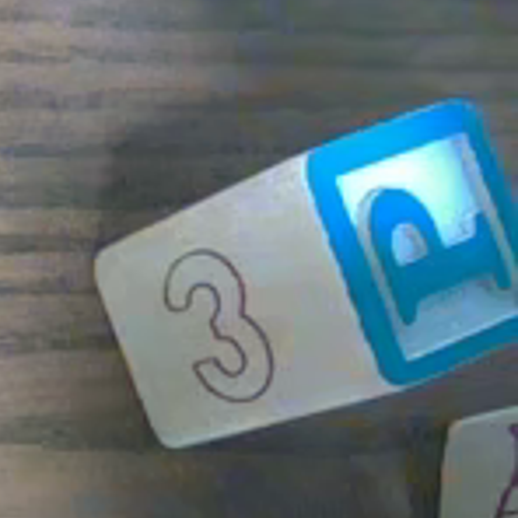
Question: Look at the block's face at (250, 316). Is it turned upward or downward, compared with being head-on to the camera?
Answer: Downward.

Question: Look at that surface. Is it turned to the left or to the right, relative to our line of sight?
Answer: To the left.

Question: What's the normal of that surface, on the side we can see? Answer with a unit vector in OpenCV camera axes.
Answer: [-0.56, 0.21, -0.80]

